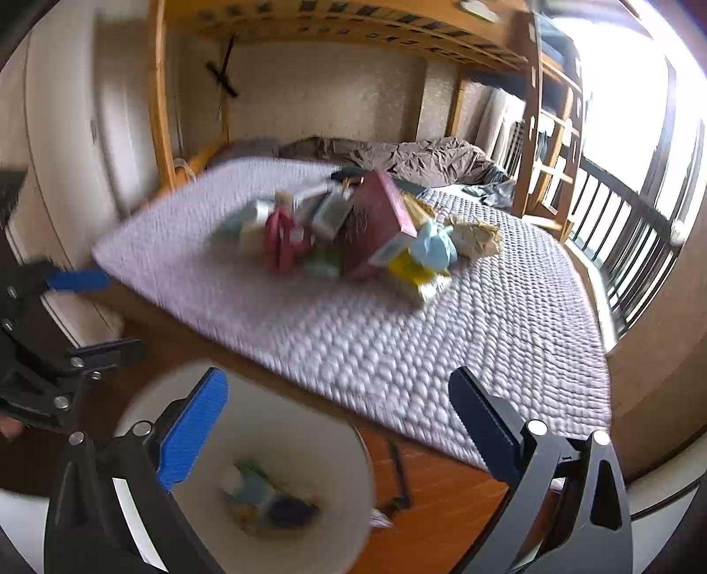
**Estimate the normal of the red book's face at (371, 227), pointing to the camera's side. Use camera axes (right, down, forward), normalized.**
(-0.80, -0.19, -0.57)

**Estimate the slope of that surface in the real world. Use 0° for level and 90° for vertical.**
63°.

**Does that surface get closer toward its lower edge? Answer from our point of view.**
Yep.

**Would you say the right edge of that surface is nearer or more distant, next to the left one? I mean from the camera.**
Nearer.

